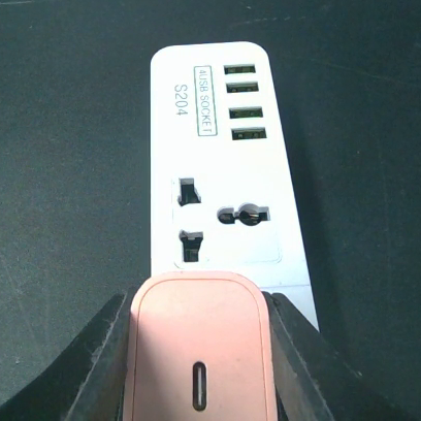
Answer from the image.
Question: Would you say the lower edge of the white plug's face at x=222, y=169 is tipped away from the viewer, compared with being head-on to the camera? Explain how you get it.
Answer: Normal (right, down, forward): [0.01, -0.35, -0.94]
Result: no

